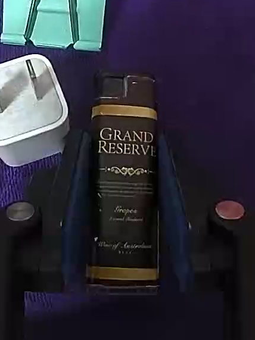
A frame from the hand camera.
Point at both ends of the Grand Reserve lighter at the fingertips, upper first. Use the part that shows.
(121, 74) and (126, 286)
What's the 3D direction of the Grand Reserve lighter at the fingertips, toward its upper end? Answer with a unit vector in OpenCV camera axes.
(-0.03, -0.97, 0.23)
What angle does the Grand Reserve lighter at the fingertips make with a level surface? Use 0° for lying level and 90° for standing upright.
2°.
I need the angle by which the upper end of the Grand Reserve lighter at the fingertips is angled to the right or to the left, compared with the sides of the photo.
1° left.
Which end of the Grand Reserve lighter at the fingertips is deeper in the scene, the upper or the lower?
Upper.
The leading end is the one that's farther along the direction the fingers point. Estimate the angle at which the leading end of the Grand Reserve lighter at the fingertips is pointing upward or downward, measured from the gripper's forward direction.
42° up.
